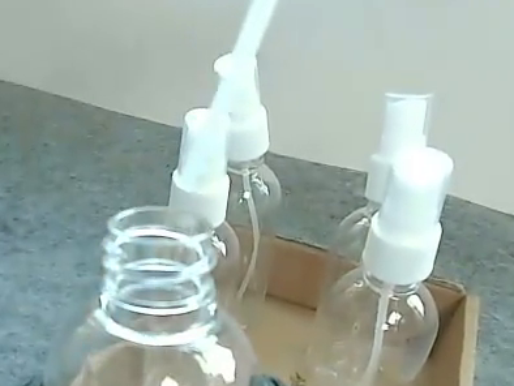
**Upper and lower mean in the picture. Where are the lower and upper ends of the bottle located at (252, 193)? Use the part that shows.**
(257, 324) and (246, 52)

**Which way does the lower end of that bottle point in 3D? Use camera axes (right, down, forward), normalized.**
x=0.04, y=0.84, z=0.55

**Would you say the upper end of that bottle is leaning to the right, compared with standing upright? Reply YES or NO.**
NO

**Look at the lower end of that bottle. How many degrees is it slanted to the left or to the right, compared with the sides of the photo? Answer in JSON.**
{"direction": "right", "degrees": 2}

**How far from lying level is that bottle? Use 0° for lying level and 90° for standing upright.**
80°.

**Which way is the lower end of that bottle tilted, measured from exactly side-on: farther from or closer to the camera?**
Farther.

